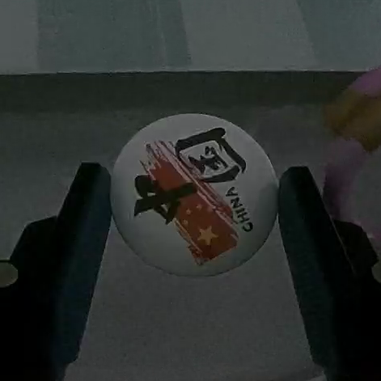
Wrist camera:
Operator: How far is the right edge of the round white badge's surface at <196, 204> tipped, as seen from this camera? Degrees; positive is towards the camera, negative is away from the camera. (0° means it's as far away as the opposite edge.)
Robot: 7
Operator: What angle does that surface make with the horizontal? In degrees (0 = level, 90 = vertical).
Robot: 28 degrees
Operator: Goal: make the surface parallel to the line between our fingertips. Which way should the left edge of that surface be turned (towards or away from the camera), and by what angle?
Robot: turn it 8 degrees towards the camera
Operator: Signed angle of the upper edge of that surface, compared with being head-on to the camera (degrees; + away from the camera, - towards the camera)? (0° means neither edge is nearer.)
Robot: 9
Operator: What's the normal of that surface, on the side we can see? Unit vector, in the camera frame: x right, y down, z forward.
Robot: [-0.13, -0.17, -0.98]
